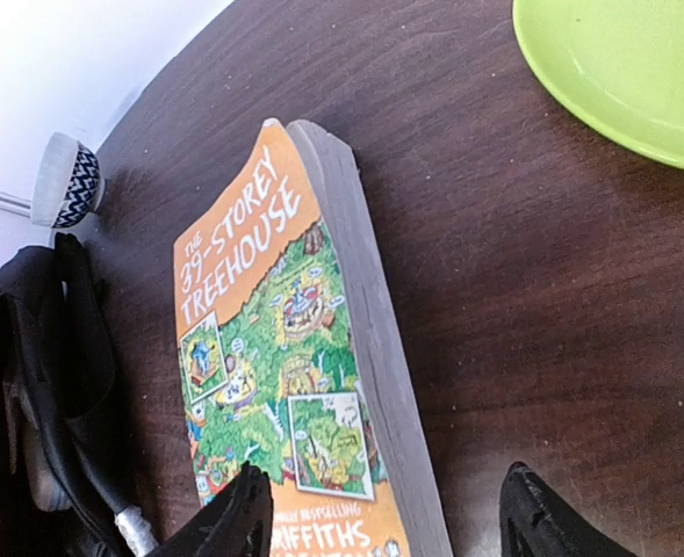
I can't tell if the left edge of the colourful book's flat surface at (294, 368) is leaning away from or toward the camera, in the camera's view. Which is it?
Away
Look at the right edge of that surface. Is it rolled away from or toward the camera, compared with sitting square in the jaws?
Toward
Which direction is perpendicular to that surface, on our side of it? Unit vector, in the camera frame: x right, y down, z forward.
(-0.66, -0.12, -0.74)
